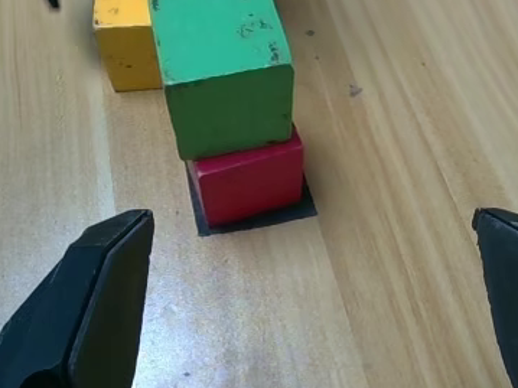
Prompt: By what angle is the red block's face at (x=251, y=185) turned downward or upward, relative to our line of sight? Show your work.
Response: Normal (right, down, forward): [0.30, 0.80, -0.52]
Result: Downward by 56°.

